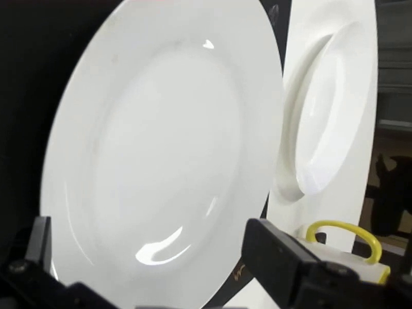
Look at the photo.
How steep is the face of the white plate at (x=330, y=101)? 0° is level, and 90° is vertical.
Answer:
3°.
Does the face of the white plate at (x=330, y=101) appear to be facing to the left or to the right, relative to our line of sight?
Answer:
Right.
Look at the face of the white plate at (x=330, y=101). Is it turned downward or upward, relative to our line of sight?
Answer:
Down.
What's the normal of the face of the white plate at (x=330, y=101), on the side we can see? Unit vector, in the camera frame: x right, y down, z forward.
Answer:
[0.83, 0.20, -0.52]
